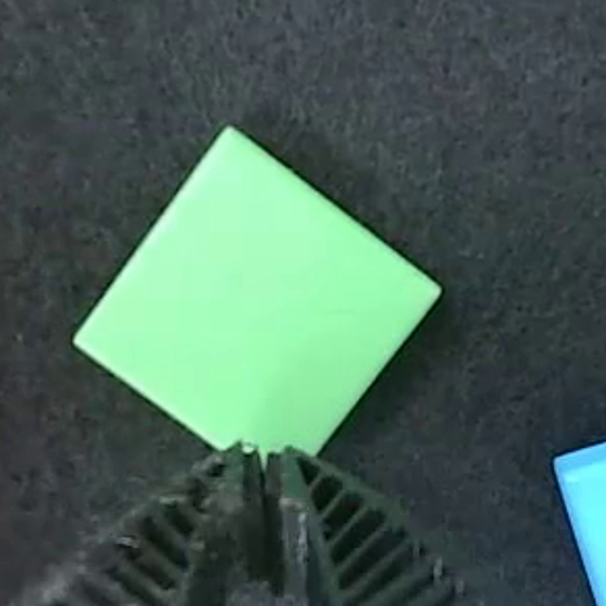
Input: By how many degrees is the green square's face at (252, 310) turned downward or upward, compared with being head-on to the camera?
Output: 7° down
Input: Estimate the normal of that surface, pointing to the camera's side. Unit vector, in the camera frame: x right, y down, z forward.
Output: x=-0.04, y=0.12, z=-0.99
